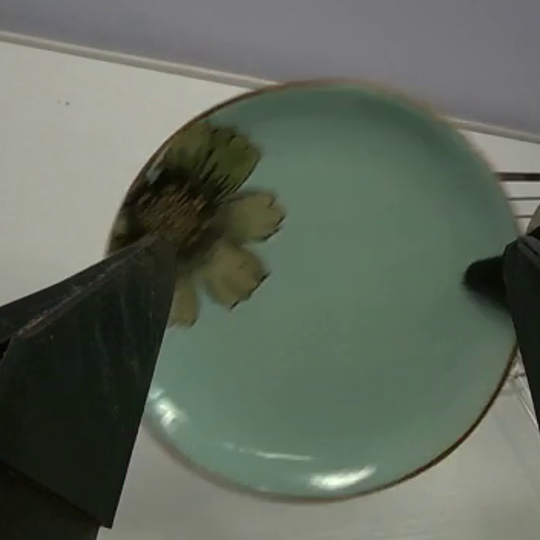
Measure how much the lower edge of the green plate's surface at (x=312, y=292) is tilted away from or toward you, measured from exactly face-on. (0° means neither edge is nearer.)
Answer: Away by 10 degrees
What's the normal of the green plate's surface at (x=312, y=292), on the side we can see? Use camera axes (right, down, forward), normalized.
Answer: [0.02, 0.14, -0.99]
